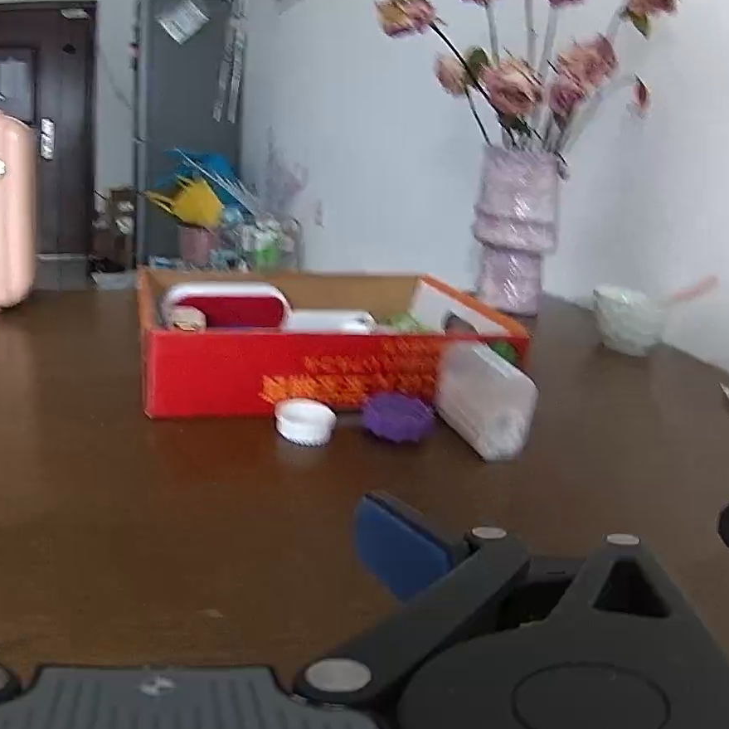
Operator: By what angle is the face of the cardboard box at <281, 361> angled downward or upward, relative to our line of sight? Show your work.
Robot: Normal (right, down, forward): x=0.35, y=0.40, z=-0.85
Result: 24° down.
